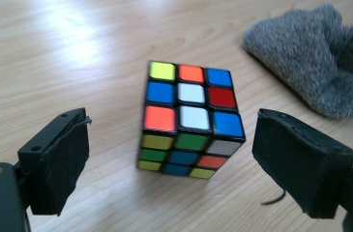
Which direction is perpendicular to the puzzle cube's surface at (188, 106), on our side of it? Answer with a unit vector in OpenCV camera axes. (0.16, -0.58, -0.80)
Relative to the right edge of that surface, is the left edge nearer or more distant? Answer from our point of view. nearer
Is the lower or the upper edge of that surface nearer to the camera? lower
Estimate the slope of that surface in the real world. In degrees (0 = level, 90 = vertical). 2 degrees
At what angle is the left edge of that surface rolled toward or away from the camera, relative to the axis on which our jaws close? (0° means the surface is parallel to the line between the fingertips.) 3 degrees toward
